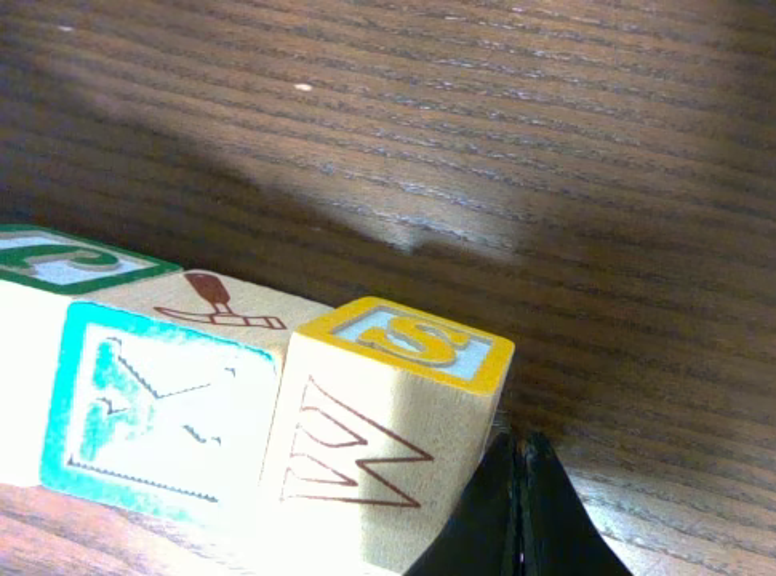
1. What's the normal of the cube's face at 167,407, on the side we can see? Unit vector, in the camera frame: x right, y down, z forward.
x=-0.25, y=0.08, z=-0.96
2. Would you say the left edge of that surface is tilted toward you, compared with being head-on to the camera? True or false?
false
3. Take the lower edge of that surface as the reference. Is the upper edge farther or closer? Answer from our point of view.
closer
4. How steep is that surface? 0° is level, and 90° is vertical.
7°
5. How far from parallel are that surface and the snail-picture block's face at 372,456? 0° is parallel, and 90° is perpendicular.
1°
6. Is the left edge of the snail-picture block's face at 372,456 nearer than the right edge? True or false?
false
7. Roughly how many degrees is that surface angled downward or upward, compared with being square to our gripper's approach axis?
up by 19°
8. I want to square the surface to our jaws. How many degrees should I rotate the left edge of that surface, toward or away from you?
turn it toward me by 2°
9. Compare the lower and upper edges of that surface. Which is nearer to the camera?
upper
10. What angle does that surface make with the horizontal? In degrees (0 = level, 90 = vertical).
6°
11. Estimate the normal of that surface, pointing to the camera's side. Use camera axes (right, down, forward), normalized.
x=-0.26, y=0.11, z=-0.96
